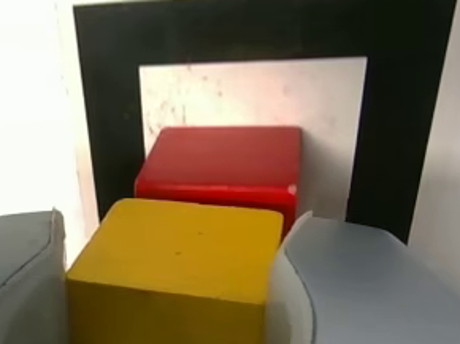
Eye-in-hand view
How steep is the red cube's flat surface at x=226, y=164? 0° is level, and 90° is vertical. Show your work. Normal (right, down, forward): x=0.00, y=-0.91, z=-0.42
Up: x=-0.09, y=0.43, z=-0.90
Result: 89°
